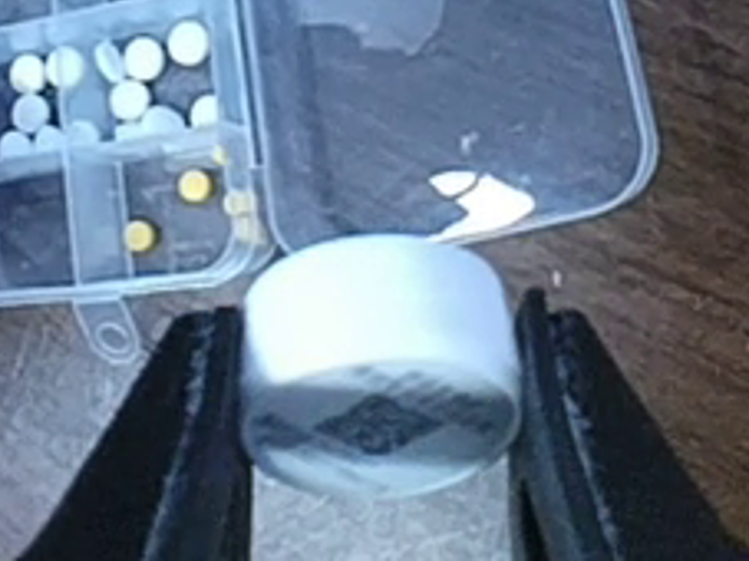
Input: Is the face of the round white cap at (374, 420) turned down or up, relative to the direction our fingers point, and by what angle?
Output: 2° up
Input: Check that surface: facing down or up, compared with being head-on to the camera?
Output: Down
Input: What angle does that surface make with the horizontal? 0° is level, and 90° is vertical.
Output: 51°
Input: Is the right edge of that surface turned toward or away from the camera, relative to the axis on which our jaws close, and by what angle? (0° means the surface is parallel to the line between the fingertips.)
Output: 2° away from the camera
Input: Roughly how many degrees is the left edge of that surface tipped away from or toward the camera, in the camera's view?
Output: 5° toward the camera
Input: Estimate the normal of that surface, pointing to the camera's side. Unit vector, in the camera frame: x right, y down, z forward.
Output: [0.05, 0.74, -0.67]
